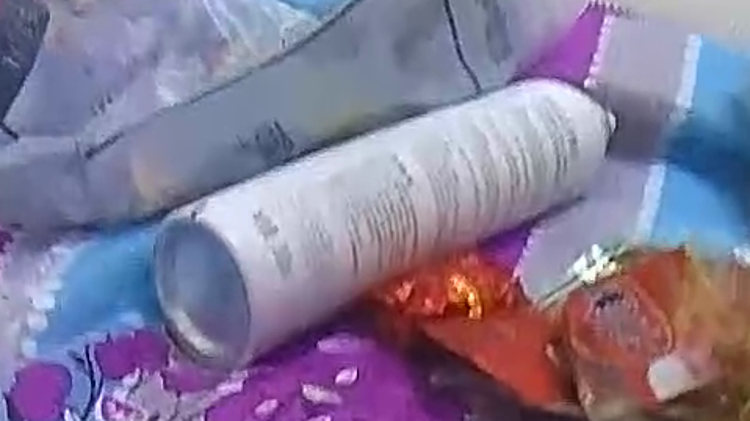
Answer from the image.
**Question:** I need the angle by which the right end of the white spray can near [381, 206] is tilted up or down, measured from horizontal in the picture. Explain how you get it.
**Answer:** Ends: right [610, 114]; left [161, 317]
Result: 24 degrees up.

